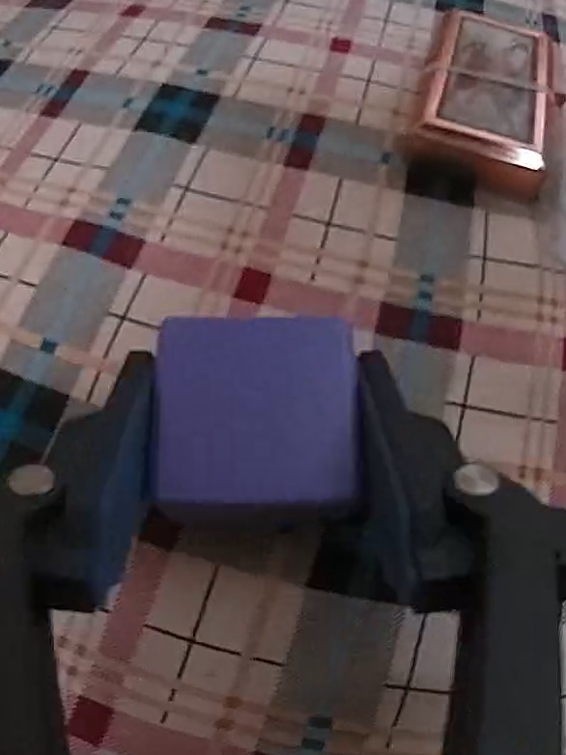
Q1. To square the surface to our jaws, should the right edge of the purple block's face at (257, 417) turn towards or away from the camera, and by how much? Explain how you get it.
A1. Normal (right, down, forward): (-0.01, -0.37, -0.93)
Line between the fingertips: (1.00, 0.00, 0.06)
Result: Turn it 4° away from the camera

